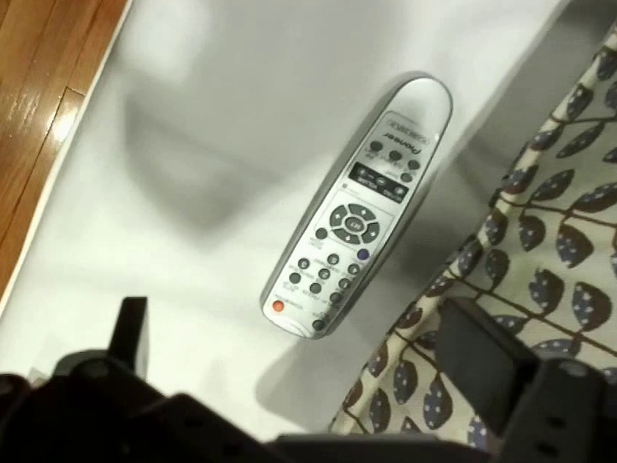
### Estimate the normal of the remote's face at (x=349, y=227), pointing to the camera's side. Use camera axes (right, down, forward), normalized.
x=0.14, y=0.16, z=-0.98

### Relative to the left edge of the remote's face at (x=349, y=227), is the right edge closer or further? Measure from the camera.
Further

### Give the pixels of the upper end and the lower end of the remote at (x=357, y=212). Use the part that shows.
(x=432, y=78) and (x=289, y=333)

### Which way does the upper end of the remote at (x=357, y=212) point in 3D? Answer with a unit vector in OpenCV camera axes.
x=0.46, y=-0.88, z=-0.07

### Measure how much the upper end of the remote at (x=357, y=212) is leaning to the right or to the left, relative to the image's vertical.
Right by 29°

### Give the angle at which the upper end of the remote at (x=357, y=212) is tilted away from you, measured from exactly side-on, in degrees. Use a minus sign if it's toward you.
0

